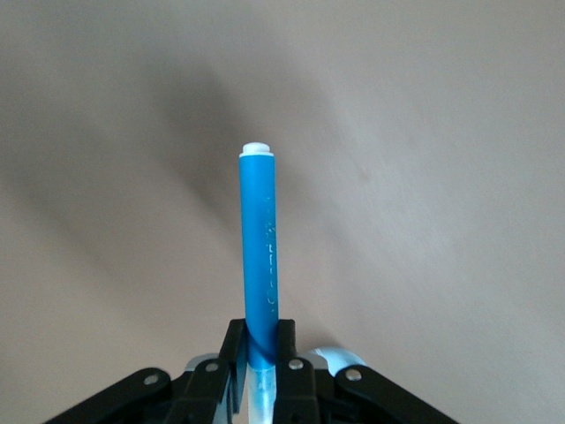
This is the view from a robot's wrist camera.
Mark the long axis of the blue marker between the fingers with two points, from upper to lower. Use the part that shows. (257,142) and (262,423)
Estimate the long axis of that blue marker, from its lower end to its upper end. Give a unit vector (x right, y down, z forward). (-0.01, -1.00, -0.03)
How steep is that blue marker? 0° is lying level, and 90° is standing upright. 12°
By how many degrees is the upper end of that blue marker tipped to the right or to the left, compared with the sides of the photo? 1° left
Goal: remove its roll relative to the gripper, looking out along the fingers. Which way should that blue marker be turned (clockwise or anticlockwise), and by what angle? 0°
